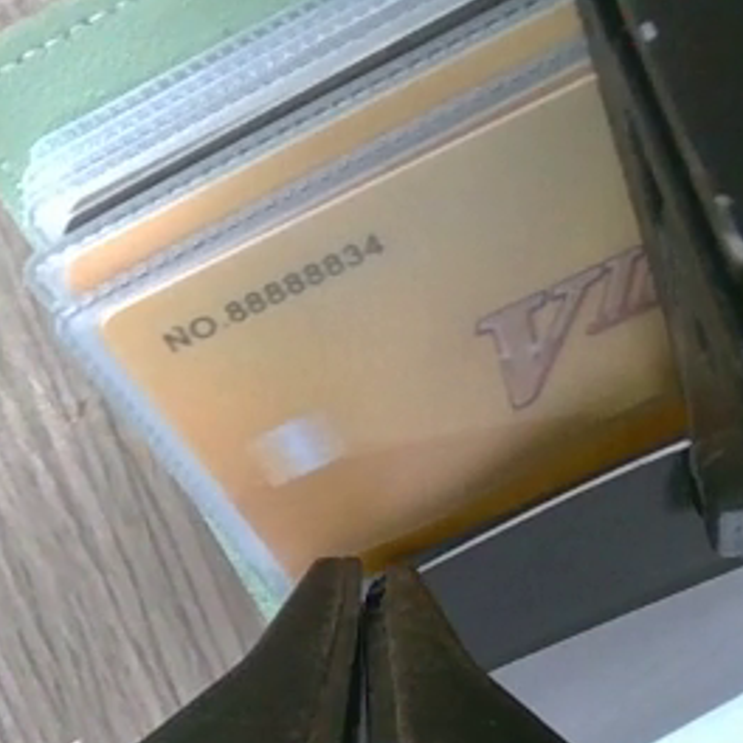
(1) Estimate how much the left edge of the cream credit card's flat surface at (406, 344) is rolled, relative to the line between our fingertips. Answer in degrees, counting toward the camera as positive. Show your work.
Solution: Normal (right, down, forward): x=0.00, y=0.52, z=-0.85
Line between the fingertips: x=1.00, y=0.00, z=-0.01
Result: 0
